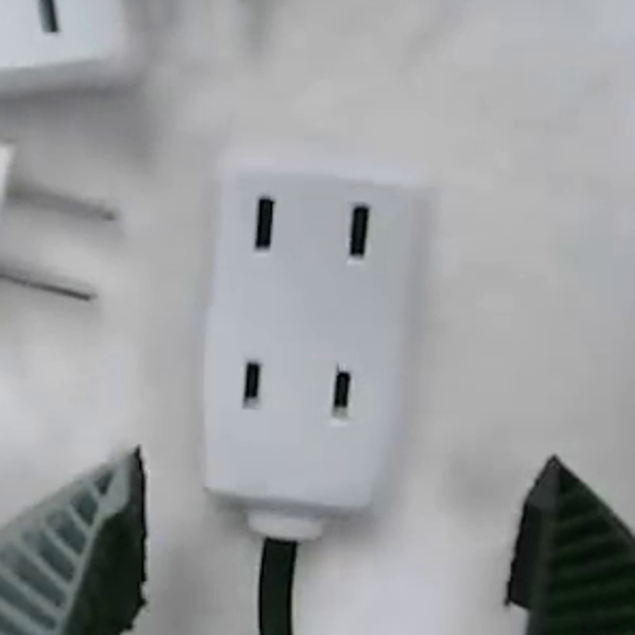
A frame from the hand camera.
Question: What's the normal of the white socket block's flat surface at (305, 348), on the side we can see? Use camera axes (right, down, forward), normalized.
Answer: [0.06, 0.27, -0.96]

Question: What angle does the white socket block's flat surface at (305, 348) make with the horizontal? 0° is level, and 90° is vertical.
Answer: 5 deg

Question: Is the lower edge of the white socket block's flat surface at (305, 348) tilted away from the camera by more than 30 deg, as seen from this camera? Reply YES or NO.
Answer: NO

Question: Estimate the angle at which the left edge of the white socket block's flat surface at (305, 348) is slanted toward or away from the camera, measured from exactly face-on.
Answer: 3 deg toward

